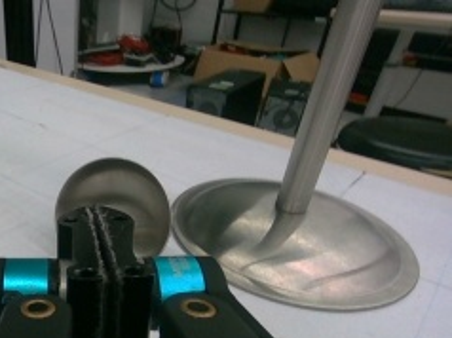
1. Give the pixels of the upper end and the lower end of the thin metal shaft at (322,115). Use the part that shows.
(361,0) and (289,212)
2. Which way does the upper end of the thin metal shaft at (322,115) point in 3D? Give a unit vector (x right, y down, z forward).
[0.17, -0.91, -0.38]
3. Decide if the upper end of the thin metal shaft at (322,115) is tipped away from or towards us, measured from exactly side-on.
Towards
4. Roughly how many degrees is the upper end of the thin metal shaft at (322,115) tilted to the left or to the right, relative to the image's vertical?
19 degrees right
